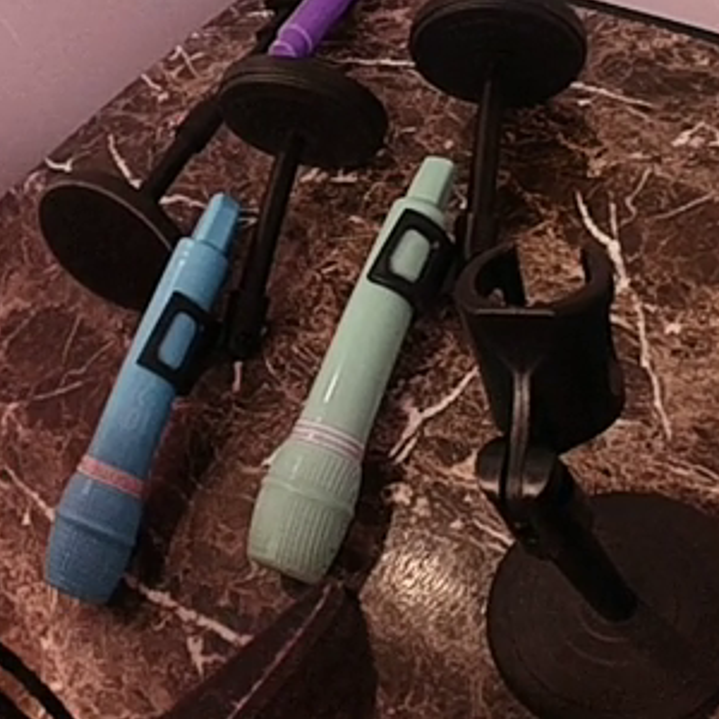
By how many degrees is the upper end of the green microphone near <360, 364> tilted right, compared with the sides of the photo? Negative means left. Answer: 23
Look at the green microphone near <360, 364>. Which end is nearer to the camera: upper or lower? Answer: the lower end
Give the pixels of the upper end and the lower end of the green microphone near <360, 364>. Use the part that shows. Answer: <450, 161> and <279, 571>
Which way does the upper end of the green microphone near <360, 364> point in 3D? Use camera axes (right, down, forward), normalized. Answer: x=0.38, y=-0.87, z=0.32
